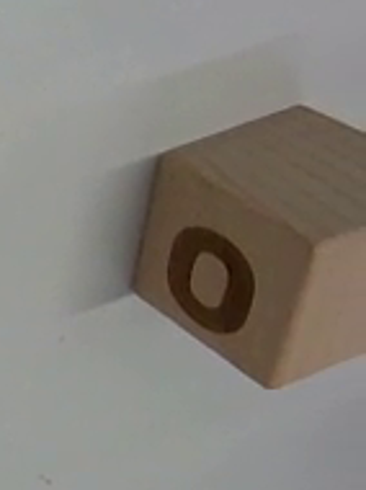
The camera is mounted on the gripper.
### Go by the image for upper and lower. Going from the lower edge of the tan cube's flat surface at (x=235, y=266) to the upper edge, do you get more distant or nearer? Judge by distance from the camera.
nearer

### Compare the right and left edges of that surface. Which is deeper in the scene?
left

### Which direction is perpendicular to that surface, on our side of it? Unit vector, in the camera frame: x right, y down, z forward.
x=-0.70, y=0.30, z=-0.64

